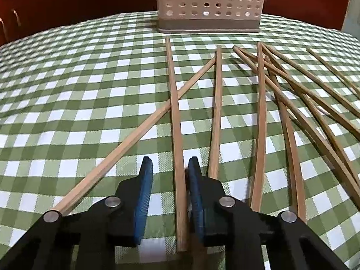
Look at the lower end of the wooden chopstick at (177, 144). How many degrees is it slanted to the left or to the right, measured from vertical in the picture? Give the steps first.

Ends: lower (184, 251); upper (168, 36)
Result: to the right by 4 deg

